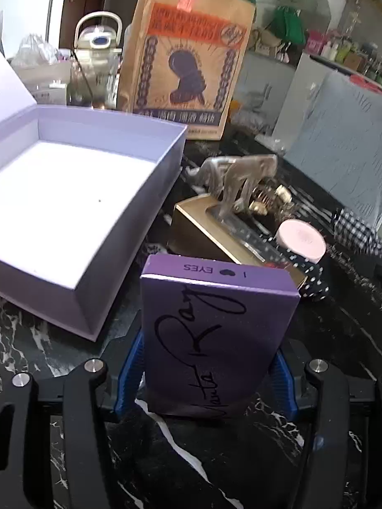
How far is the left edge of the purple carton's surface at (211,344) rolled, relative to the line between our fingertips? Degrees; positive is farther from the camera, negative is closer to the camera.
3

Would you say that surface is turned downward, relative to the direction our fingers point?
yes

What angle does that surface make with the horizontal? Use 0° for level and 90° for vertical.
69 deg

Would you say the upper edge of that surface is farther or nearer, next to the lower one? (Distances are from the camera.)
nearer

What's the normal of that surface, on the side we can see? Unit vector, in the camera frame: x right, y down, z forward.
[-0.08, 0.47, -0.88]

